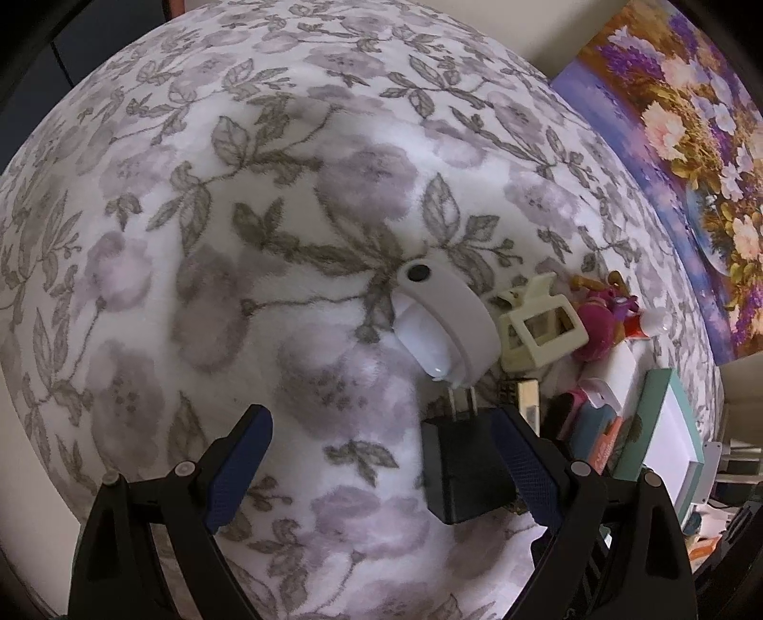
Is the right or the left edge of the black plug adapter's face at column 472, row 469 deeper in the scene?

Right

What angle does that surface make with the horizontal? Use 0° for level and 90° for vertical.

7 degrees

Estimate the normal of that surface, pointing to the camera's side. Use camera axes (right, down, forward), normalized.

[0.21, -0.32, -0.93]

